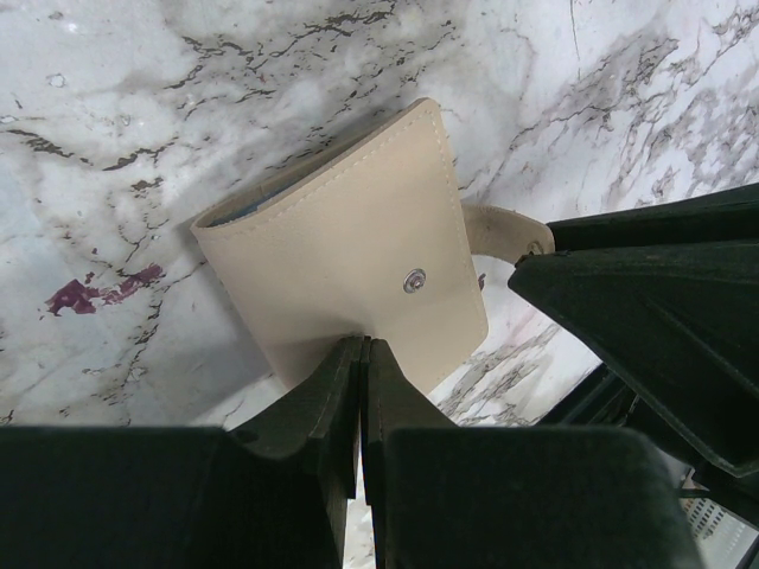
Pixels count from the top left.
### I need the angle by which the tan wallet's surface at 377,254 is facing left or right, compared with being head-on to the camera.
37 degrees right

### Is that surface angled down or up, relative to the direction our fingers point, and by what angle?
18 degrees up

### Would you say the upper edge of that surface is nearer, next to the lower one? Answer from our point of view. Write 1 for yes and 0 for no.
1

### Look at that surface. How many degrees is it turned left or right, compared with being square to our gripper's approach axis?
36 degrees right

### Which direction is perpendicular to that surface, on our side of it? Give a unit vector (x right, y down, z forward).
[0.56, 0.43, -0.71]

